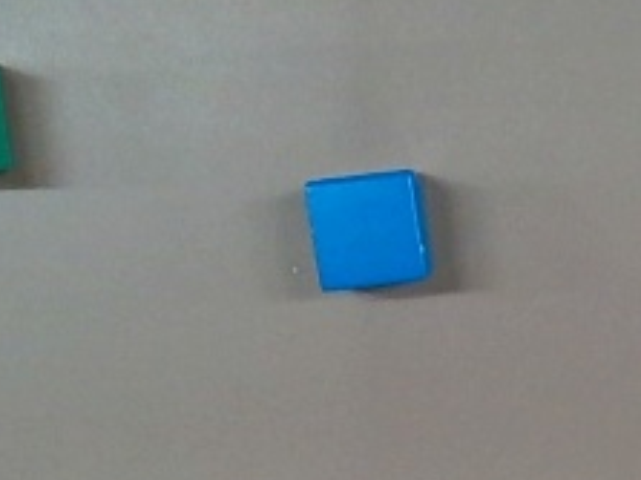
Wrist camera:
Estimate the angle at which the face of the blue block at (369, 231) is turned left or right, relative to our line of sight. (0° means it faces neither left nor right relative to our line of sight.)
left by 11 degrees

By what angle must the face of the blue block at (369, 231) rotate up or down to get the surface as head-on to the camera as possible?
turn it up by 3 degrees

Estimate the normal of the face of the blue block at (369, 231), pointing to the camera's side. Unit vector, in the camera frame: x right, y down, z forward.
(-0.22, 0.06, -0.97)

